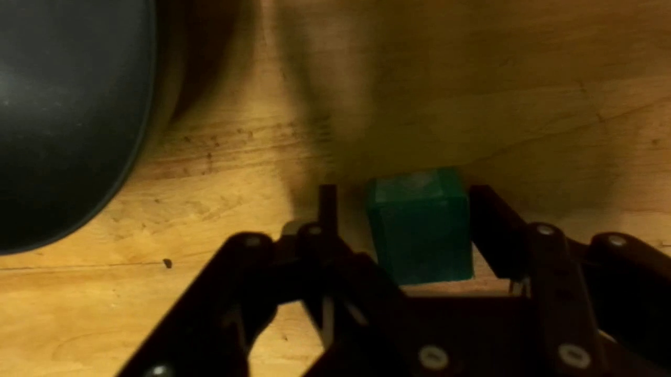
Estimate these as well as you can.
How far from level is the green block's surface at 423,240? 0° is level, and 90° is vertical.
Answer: 2°
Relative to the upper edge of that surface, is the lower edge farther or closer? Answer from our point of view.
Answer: farther
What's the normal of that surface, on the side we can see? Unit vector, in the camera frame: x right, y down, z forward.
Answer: x=-0.12, y=0.34, z=-0.93
